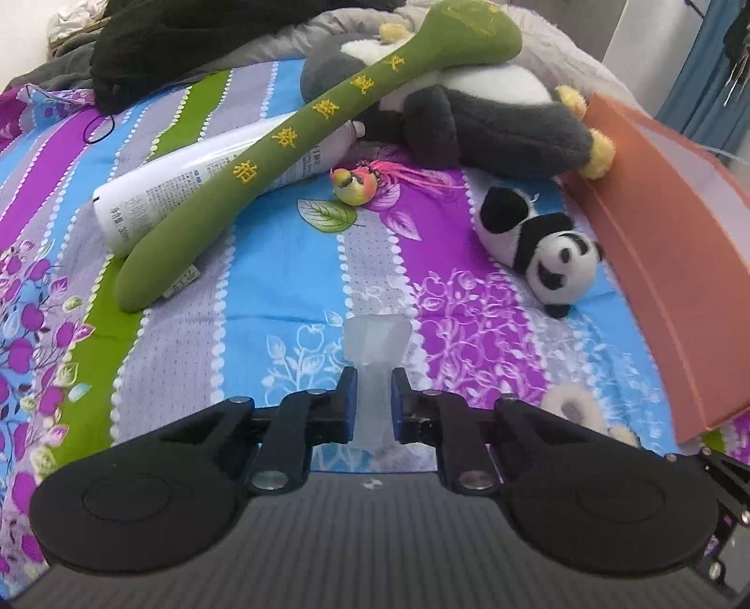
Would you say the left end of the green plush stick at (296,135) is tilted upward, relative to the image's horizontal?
No.

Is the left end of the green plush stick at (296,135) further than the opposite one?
No.

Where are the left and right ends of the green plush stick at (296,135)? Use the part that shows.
(122,310) and (505,9)

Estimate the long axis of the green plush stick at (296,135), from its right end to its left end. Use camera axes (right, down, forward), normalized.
(-0.67, 0.72, -0.17)

